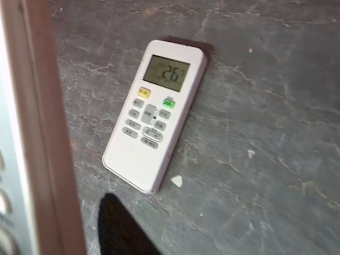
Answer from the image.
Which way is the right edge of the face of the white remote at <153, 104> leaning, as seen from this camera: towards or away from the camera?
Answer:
Towards the camera
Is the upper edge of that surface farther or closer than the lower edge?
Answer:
Farther
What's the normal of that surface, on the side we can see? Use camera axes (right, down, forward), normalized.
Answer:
[-0.37, -0.23, -0.90]
